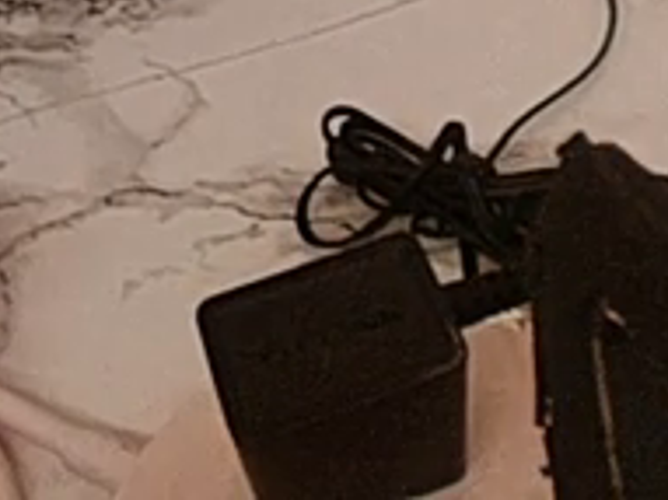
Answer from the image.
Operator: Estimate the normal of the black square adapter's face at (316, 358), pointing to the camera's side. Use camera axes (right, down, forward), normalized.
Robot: (-0.13, -0.52, -0.84)
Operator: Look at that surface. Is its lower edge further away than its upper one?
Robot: Nope.
